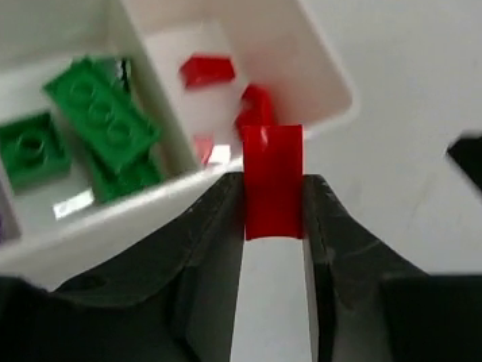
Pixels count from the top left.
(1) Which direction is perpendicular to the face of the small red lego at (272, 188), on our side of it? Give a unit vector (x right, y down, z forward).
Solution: [-0.09, 0.20, -0.97]
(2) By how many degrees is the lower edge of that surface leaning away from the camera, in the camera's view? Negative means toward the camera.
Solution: 12
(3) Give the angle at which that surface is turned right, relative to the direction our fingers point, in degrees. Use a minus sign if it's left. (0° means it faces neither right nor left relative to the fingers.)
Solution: 2
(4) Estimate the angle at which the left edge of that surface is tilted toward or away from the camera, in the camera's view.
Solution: 2° away.
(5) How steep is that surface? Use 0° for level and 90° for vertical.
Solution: 35°.
